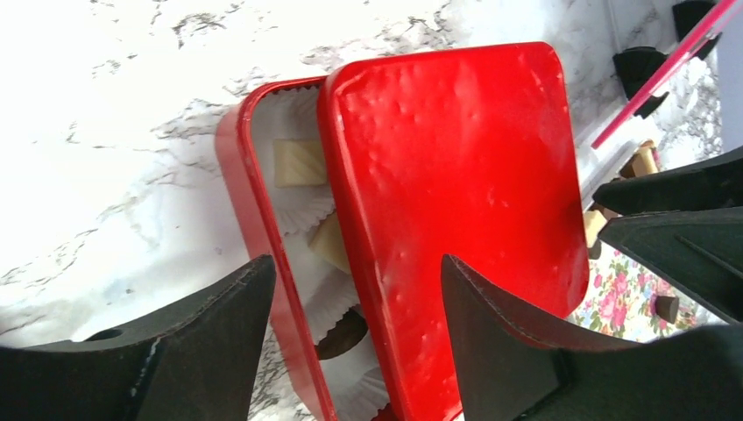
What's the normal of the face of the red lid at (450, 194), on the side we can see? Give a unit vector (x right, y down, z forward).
(0.54, 0.03, -0.84)
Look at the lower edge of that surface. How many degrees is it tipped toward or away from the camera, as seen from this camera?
0 deg.
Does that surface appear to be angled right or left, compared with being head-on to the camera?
Right.
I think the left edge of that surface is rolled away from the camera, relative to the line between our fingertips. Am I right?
No.
